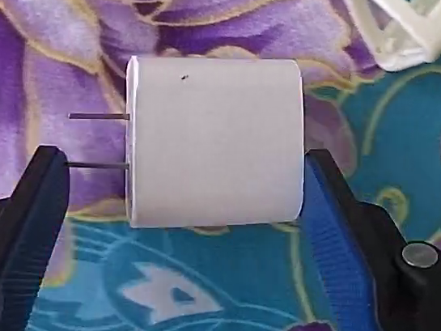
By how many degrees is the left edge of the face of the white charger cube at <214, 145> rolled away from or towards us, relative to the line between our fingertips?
towards by 8 deg
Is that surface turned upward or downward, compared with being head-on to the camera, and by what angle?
down by 2 deg
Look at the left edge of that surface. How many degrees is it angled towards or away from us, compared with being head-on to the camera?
towards by 13 deg
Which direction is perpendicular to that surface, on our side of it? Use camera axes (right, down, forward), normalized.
[0.23, 0.07, -0.97]
